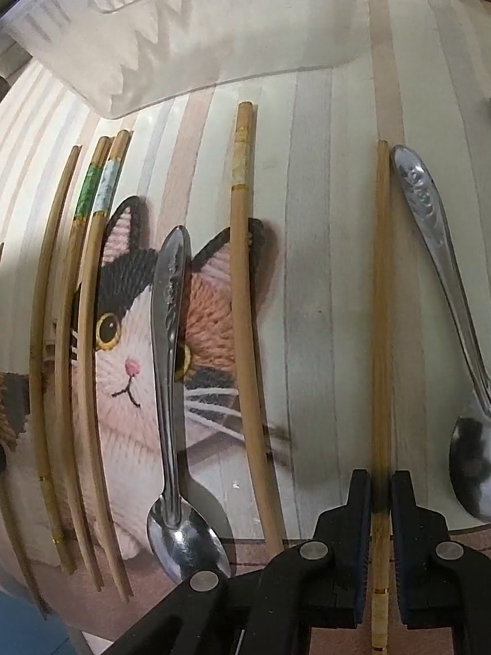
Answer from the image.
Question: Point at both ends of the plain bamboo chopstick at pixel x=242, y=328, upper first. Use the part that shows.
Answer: x=245, y=101 and x=278, y=555

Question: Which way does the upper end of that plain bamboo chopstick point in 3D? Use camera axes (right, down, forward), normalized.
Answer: [-0.09, -0.98, 0.20]

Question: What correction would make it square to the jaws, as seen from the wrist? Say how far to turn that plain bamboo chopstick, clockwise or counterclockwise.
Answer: turn it 8 degrees clockwise

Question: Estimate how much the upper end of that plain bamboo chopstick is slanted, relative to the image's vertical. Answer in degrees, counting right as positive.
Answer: -4

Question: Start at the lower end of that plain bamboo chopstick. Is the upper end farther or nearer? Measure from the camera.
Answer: farther

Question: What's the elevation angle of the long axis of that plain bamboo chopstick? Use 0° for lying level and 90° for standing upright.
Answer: 1 degree

